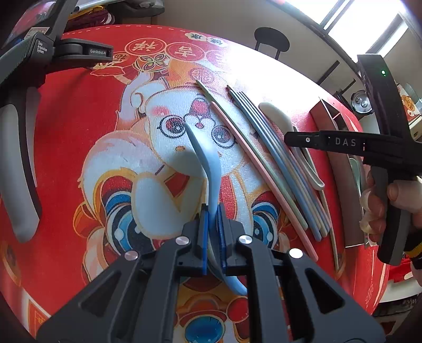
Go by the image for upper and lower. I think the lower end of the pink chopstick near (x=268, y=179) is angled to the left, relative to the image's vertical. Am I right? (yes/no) no
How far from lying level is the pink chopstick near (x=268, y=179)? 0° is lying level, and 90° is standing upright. 0°
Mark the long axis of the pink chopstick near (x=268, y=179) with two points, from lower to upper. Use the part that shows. (x=315, y=261) and (x=211, y=102)
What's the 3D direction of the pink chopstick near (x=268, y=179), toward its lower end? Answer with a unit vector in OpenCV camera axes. [0.54, 0.82, -0.18]
